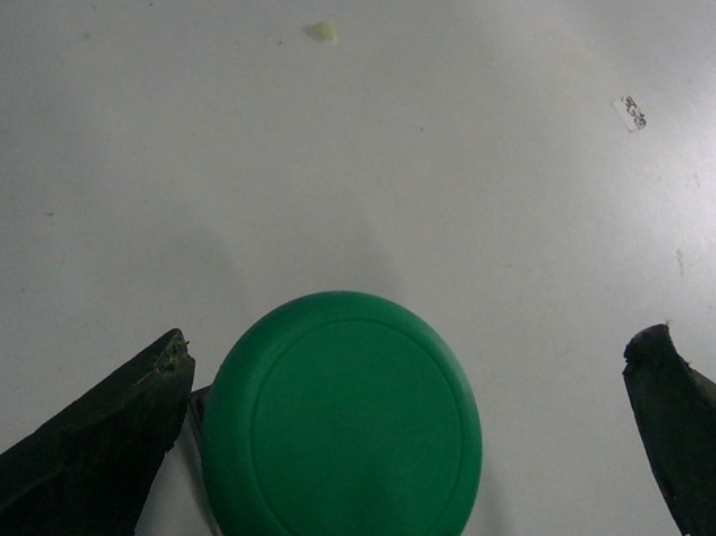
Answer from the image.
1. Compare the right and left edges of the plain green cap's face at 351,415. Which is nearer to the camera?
the left edge
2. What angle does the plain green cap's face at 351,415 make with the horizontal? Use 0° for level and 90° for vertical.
11°
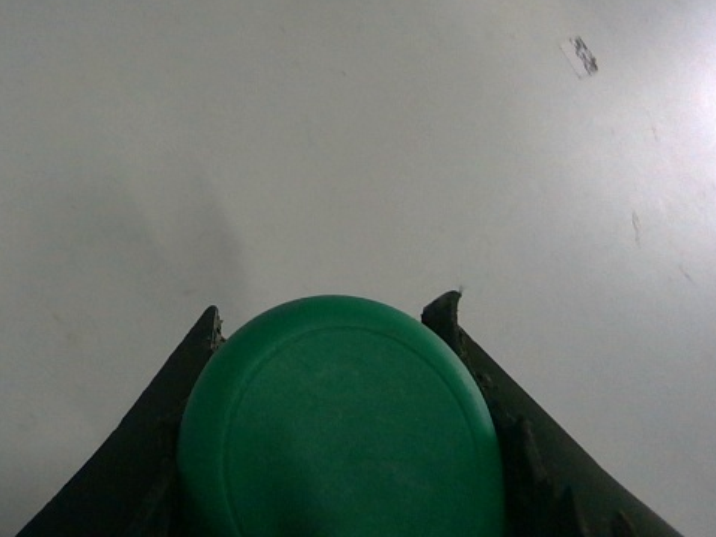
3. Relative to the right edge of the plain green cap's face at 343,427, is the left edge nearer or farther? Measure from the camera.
nearer
